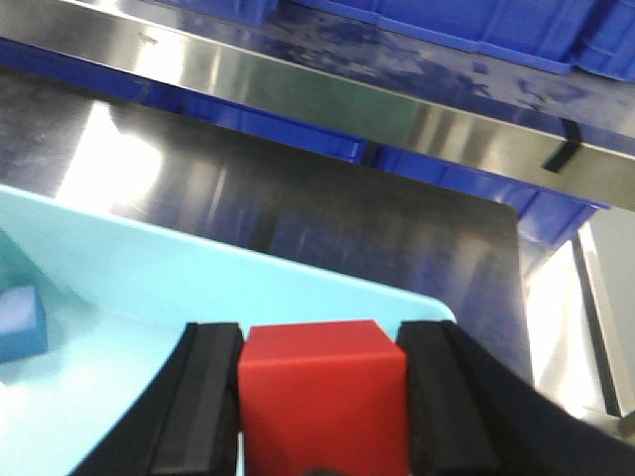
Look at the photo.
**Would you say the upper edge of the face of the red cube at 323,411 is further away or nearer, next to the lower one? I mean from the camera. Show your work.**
Normal (right, down, forward): [0.08, 0.22, -0.97]
Result: Nearer

